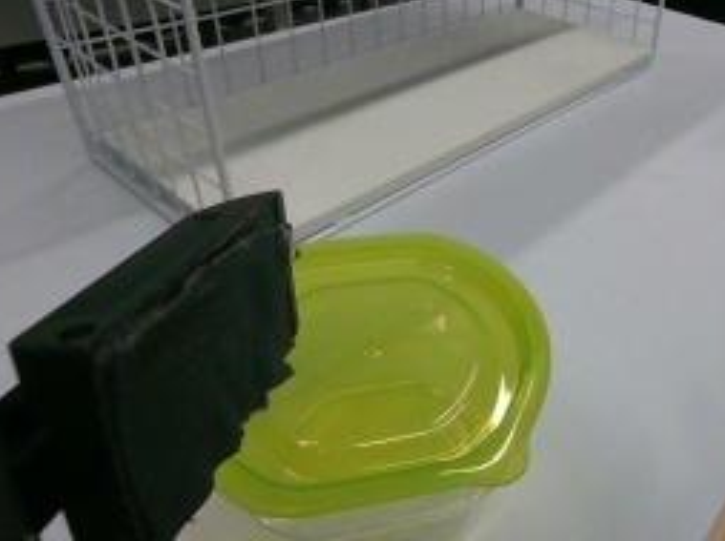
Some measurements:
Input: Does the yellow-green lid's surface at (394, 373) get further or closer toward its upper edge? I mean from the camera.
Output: further
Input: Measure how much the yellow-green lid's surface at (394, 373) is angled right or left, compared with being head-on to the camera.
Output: 2 degrees left
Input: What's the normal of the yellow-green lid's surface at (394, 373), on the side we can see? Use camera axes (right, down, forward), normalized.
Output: (-0.05, -0.73, -0.68)
